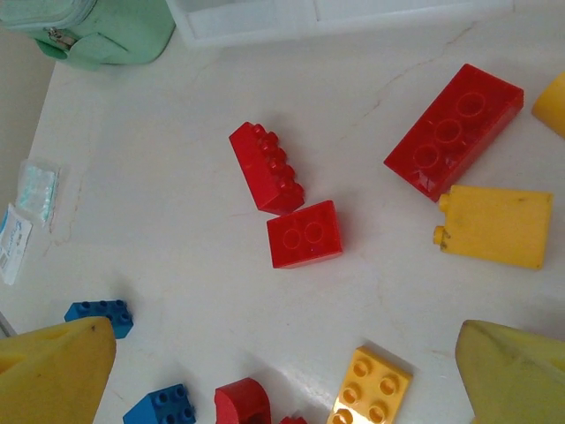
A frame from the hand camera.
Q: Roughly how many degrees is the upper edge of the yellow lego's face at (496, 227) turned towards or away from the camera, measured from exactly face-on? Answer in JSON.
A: {"direction": "away", "degrees": 6}
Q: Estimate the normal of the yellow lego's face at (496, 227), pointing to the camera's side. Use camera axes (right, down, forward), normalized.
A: (-0.57, -0.15, -0.81)
